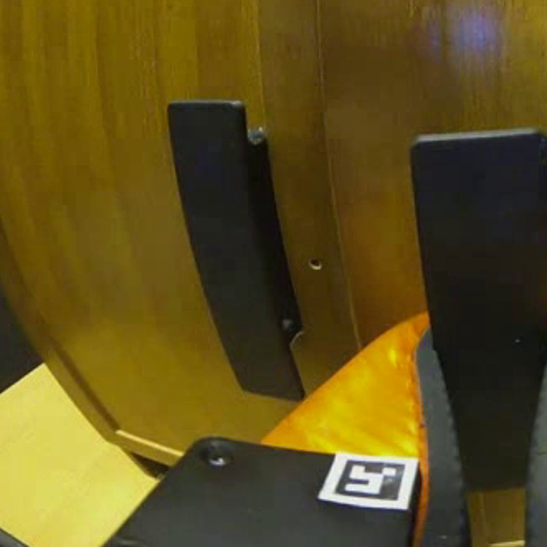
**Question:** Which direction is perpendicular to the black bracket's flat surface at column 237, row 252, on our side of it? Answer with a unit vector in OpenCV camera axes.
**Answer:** (-0.34, 0.47, -0.81)

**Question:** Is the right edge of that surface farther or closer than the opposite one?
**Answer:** closer

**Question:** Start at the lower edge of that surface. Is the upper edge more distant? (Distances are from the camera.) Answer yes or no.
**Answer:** no

